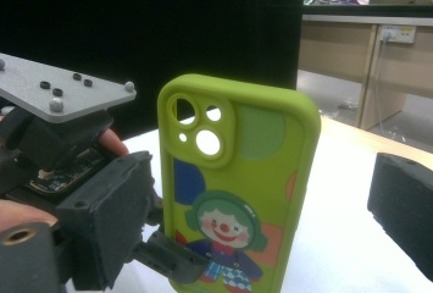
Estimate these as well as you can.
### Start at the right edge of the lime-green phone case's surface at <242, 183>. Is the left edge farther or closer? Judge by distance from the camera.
farther

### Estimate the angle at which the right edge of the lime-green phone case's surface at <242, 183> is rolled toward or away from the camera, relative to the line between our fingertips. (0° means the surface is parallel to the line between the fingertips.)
toward by 20°

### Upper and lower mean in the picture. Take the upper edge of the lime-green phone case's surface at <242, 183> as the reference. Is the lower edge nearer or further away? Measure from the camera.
further away

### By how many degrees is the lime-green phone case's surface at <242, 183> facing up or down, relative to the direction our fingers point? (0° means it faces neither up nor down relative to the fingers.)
down by 9°

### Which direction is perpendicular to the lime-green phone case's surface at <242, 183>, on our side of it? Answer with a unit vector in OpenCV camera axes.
x=-0.40, y=0.42, z=-0.82

